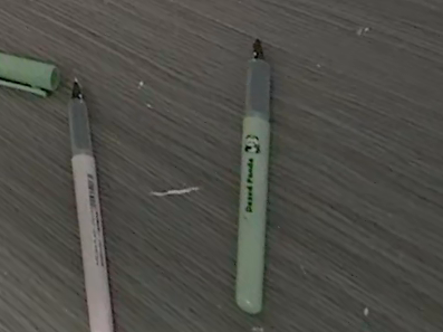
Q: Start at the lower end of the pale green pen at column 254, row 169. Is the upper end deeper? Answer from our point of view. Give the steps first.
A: Ends: upper column 260, row 40; lower column 247, row 312
Axis, lower to upper (right, down, forward): [0.15, -0.91, 0.39]
Result: Yes
